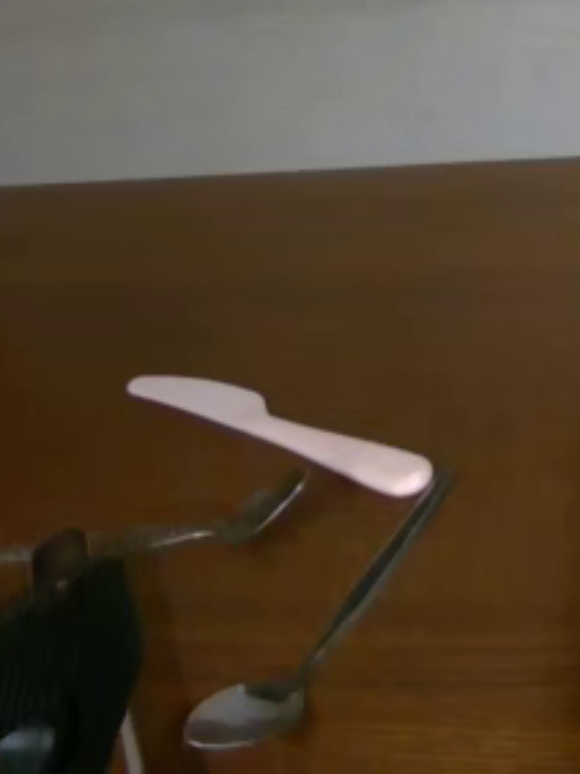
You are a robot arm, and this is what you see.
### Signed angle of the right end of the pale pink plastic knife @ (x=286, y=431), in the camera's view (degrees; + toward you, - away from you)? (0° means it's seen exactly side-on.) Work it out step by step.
Ends: right (x=428, y=486); left (x=135, y=371)
Axis, left to right (right, down, forward): (0.67, 0.25, -0.70)
Result: 45

